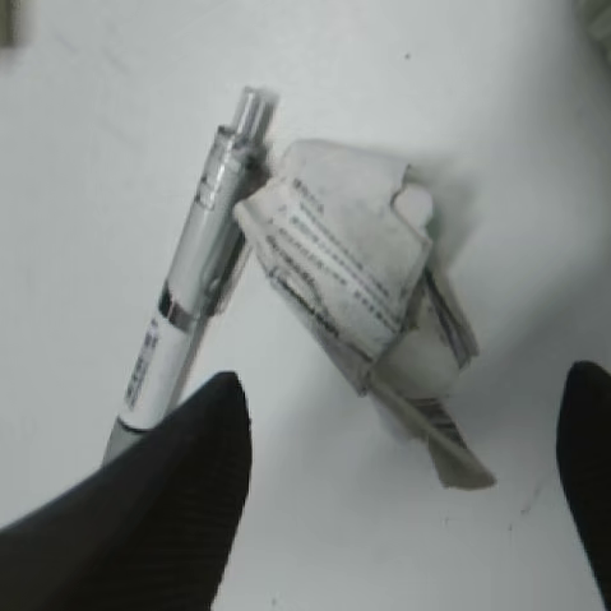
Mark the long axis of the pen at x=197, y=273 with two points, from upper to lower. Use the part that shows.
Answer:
x=262, y=90 and x=127, y=467
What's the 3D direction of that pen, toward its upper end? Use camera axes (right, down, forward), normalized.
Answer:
[0.35, -0.88, -0.33]
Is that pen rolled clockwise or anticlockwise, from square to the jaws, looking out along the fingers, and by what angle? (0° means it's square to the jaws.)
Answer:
23° clockwise.
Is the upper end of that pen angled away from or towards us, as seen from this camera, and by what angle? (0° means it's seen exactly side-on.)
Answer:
22° towards us.
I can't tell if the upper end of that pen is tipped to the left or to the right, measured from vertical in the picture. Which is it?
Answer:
To the right.
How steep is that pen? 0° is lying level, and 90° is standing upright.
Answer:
1°.
